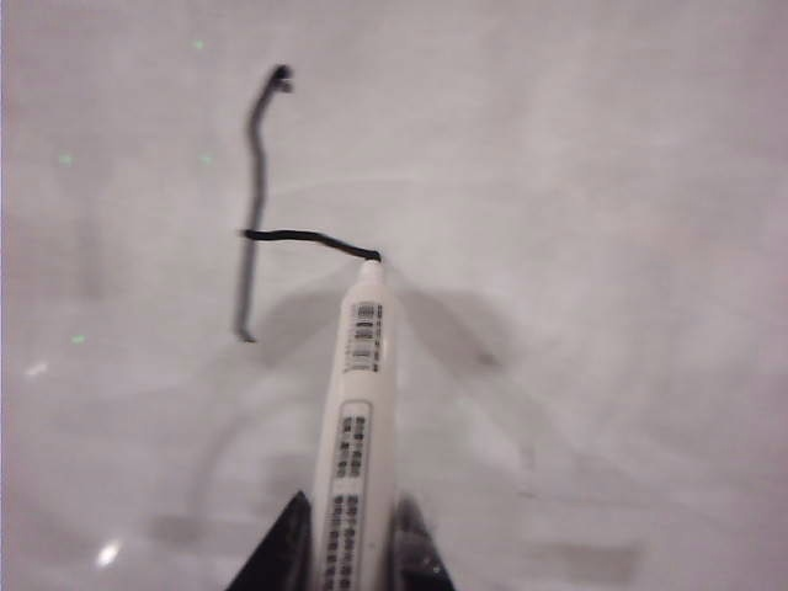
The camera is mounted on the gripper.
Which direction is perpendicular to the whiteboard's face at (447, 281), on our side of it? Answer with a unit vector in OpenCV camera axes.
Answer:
[-0.10, 0.40, -0.91]
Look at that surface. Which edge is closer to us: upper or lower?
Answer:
The upper edge
